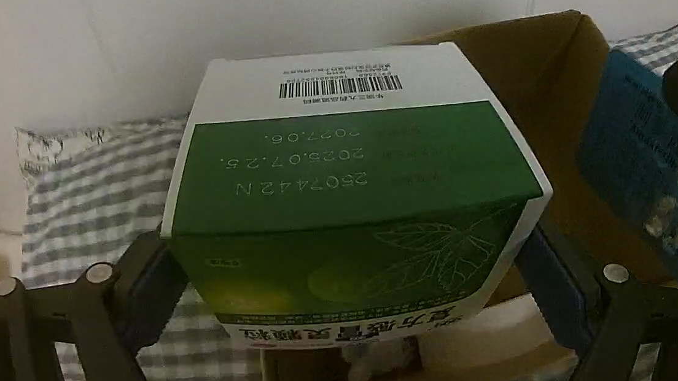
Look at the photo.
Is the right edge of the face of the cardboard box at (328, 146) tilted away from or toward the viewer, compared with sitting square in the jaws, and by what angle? 2° toward
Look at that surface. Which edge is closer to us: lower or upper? lower
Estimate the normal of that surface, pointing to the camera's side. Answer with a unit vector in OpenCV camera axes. x=-0.05, y=-0.60, z=-0.80
